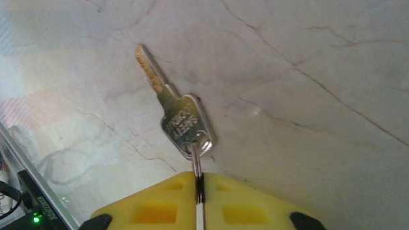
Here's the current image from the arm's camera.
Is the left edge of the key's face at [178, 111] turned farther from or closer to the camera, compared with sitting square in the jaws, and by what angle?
Farther from the camera by 42 degrees
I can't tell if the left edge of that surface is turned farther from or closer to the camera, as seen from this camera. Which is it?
Farther from the camera
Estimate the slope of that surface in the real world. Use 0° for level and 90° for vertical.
4 degrees
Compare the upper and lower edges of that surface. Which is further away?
The lower edge
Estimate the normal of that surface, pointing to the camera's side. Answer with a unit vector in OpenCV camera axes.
(-0.65, 0.26, -0.71)
